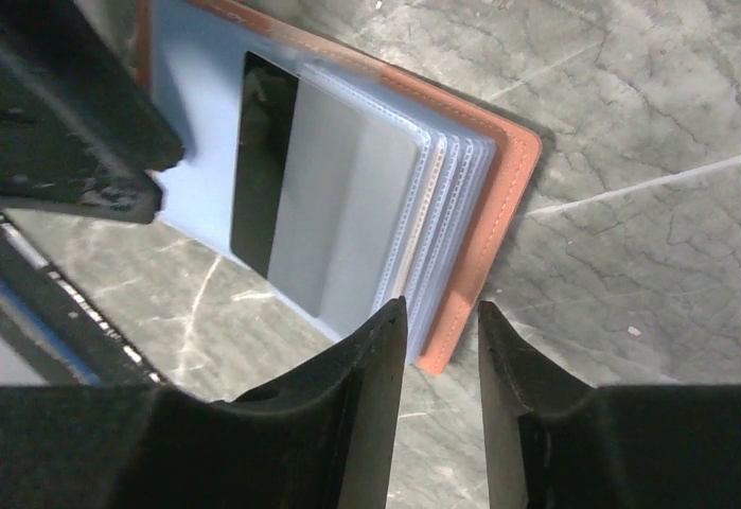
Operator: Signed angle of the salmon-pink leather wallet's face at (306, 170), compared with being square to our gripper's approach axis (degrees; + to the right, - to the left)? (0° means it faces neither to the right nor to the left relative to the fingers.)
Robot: -30
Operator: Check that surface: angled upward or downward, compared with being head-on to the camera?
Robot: Downward
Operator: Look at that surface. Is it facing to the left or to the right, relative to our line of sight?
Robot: To the left
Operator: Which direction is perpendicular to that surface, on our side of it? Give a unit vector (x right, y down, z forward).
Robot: x=-0.61, y=0.33, z=-0.72
